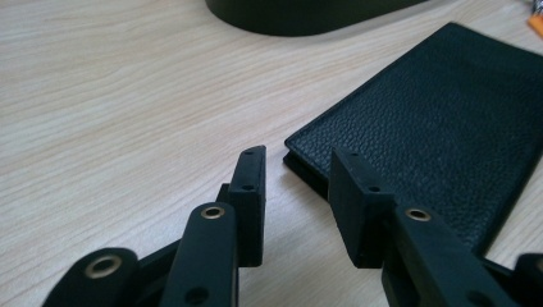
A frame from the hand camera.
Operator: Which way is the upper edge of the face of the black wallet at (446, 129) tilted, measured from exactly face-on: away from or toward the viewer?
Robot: away
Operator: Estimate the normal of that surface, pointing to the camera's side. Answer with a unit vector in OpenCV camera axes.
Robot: x=0.04, y=-0.61, z=-0.79
